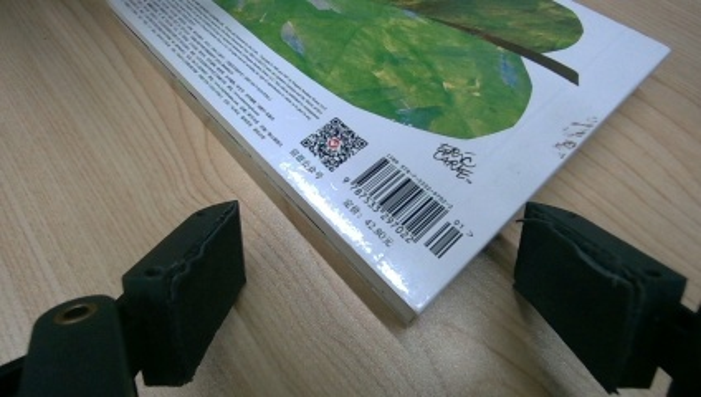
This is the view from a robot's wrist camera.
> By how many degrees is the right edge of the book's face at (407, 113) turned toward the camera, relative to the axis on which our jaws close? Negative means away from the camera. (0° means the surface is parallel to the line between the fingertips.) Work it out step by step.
Normal (right, down, forward): x=-0.04, y=-0.46, z=-0.89
Line between the fingertips: x=1.00, y=0.01, z=0.01
Result: 3
